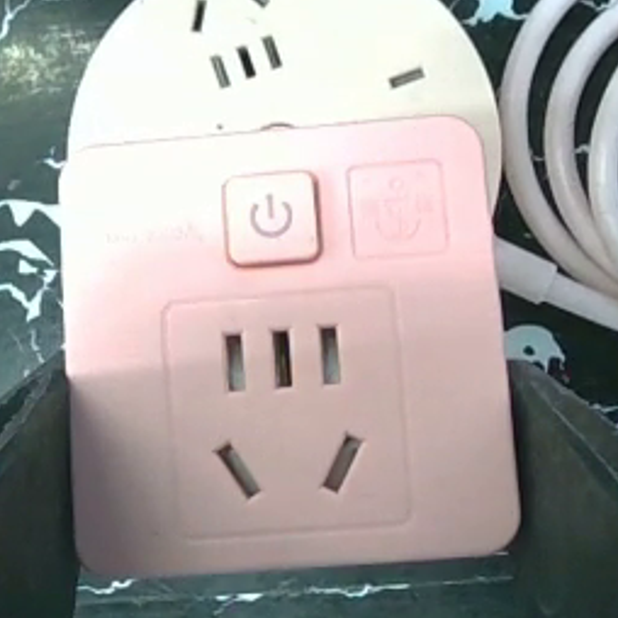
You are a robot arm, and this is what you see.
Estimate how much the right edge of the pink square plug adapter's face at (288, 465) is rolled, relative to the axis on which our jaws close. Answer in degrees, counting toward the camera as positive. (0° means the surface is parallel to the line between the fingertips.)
3
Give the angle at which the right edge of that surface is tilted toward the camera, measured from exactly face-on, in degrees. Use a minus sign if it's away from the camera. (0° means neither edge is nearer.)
5
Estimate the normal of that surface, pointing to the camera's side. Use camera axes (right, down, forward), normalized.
[-0.06, -0.06, -1.00]
